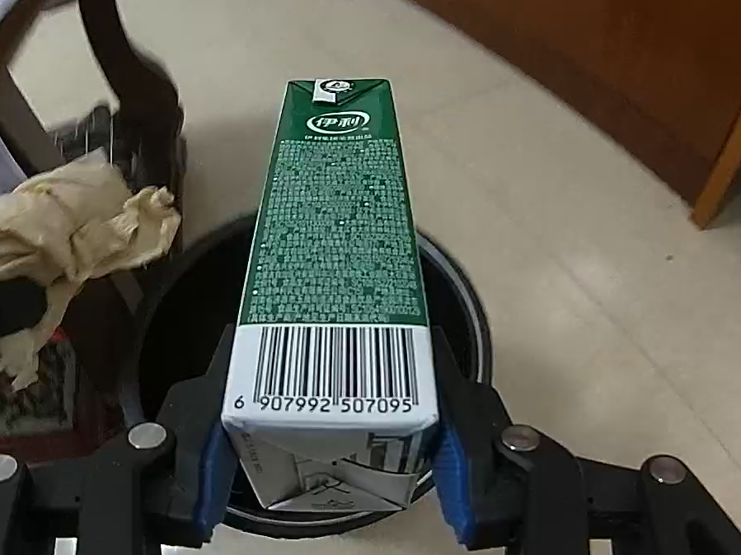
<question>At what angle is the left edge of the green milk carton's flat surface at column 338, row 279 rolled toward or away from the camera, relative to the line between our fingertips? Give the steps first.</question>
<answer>Normal (right, down, forward): (0.03, -0.66, -0.75)
Line between the fingertips: (1.00, 0.00, 0.08)
Result: Away by 2 degrees</answer>
